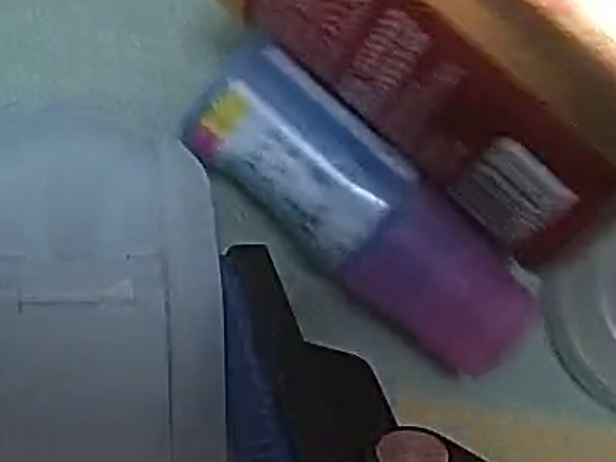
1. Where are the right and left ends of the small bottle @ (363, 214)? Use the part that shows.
(509, 353) and (213, 76)
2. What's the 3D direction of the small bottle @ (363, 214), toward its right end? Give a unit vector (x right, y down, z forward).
[0.73, 0.68, 0.11]
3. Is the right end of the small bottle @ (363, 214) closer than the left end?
no
